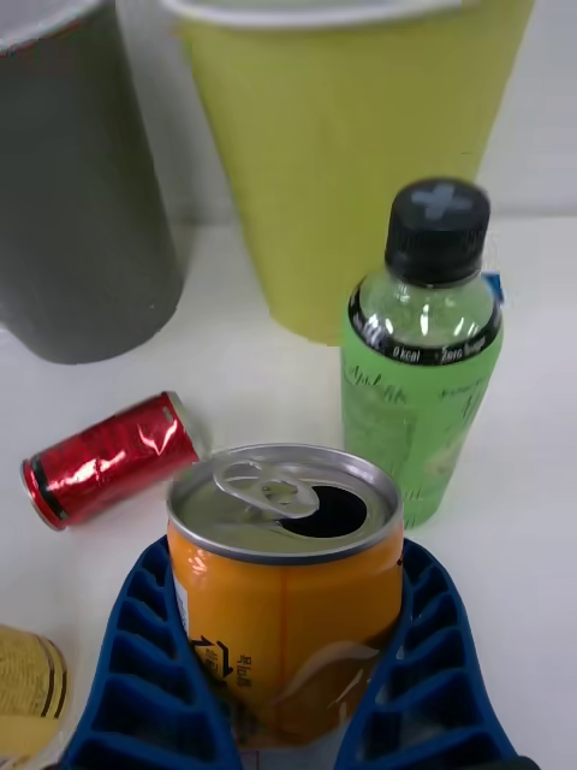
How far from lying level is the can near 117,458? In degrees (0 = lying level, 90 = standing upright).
1°.
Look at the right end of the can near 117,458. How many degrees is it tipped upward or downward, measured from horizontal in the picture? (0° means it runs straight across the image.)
29° upward.
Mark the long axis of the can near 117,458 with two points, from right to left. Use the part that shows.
191,417 and 33,505
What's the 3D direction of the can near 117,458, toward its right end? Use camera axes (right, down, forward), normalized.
(0.85, -0.48, 0.23)
